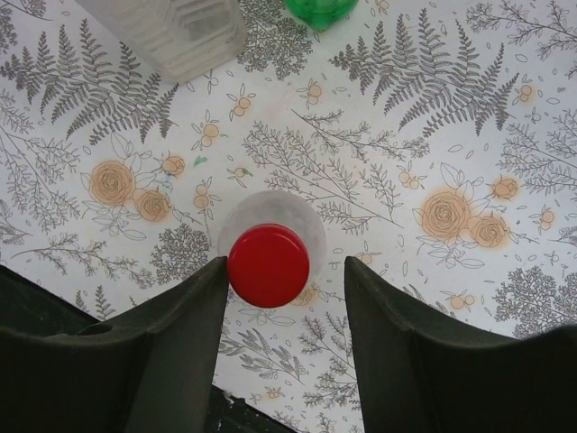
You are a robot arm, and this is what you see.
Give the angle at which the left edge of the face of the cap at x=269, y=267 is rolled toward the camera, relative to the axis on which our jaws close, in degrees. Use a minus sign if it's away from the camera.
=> -1
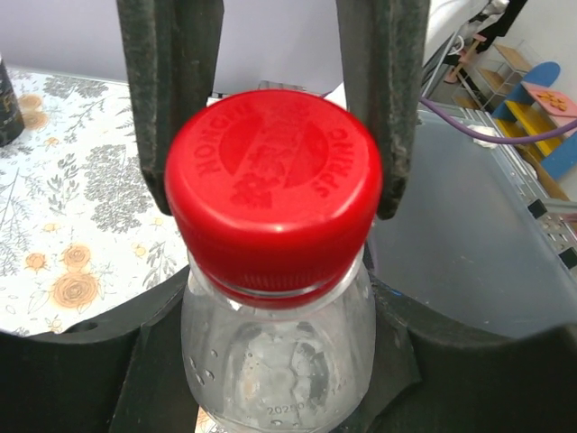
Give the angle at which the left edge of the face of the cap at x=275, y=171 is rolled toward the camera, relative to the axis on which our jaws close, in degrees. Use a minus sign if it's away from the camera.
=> 1
